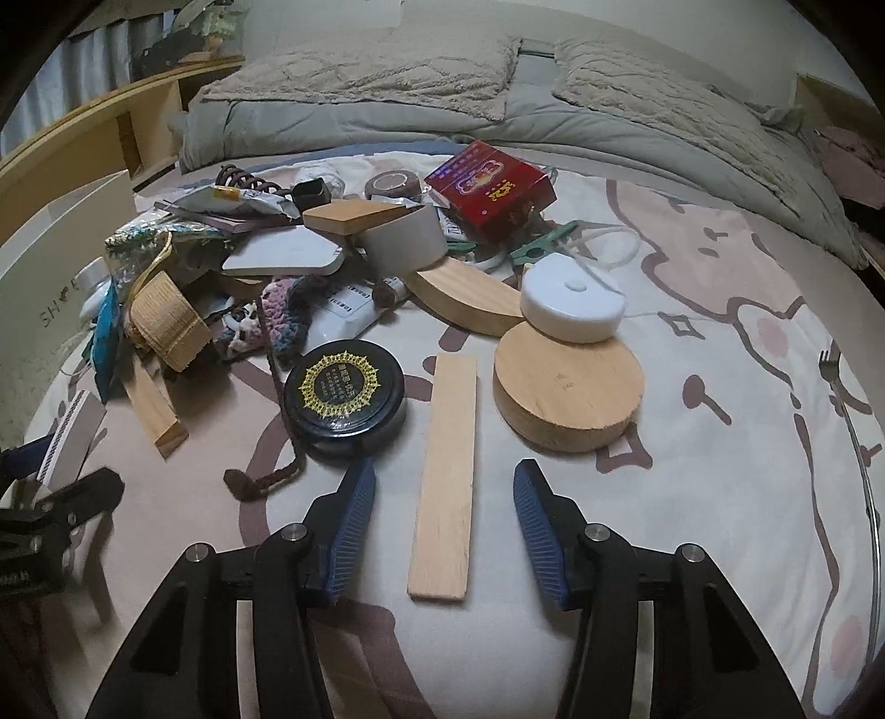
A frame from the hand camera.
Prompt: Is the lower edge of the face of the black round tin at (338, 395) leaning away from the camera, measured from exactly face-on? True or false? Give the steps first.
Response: Normal (right, down, forward): [0.04, -0.66, -0.75]
Result: False.

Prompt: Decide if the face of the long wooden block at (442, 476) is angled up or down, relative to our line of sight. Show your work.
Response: Normal (right, down, forward): [-0.03, -0.69, -0.72]
Result: Up.

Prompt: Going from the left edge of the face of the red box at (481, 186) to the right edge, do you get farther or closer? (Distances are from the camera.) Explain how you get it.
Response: Normal (right, down, forward): [-0.49, -0.36, -0.79]
Result: Closer.

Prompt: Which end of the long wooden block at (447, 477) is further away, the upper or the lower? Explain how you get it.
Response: Ends: upper (456, 353); lower (437, 599)
Axis, lower to upper (right, down, forward): [0.07, -0.72, 0.69]
Result: Upper.

